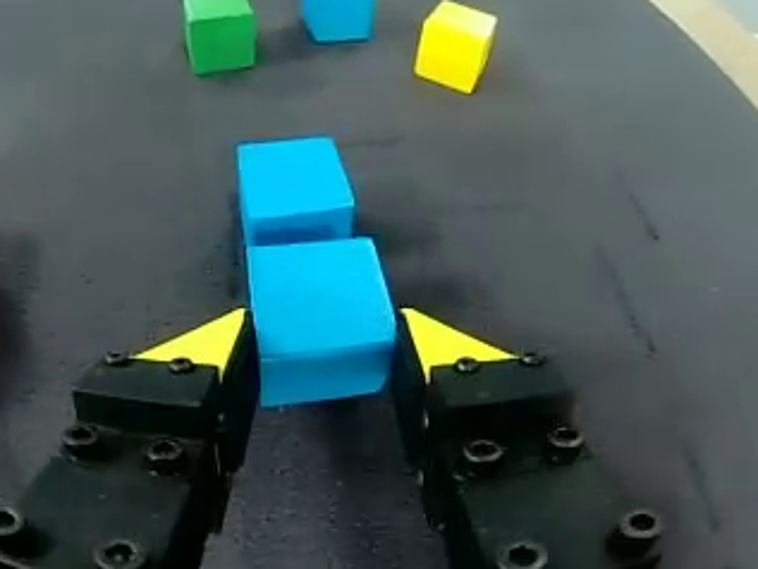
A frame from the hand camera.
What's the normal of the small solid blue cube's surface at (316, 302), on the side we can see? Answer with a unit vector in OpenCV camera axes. [0.11, -0.56, -0.82]
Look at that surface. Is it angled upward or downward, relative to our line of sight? Up
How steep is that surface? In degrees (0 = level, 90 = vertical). 3 degrees
